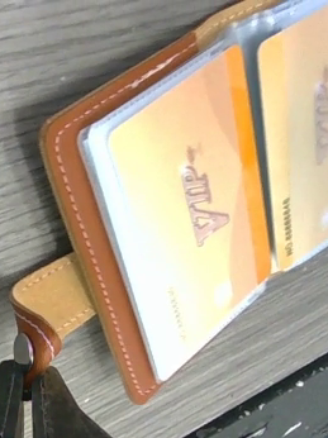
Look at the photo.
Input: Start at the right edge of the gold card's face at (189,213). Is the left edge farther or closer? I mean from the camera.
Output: Closer
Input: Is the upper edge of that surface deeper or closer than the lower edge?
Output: Closer
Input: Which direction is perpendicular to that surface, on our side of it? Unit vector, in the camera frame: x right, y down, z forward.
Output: [0.70, 0.21, -0.68]
